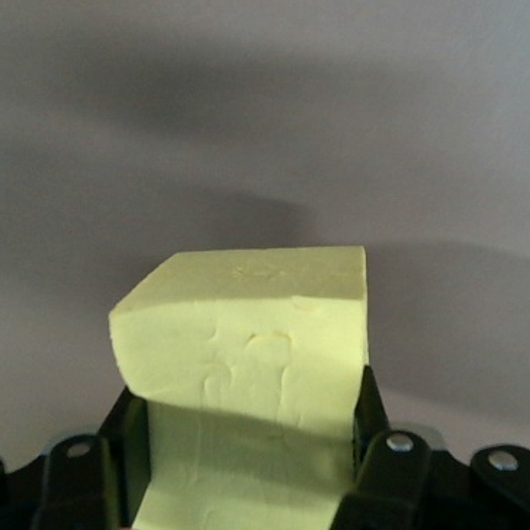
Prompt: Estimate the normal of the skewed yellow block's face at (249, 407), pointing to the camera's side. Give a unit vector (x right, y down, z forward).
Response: [-0.14, 0.25, -0.96]

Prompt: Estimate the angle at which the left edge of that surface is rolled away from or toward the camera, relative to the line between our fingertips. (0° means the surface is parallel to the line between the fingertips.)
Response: 6° away

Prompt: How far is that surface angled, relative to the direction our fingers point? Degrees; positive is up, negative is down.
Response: 0

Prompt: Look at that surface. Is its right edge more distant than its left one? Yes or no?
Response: no

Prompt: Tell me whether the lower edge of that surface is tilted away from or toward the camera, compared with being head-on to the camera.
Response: away

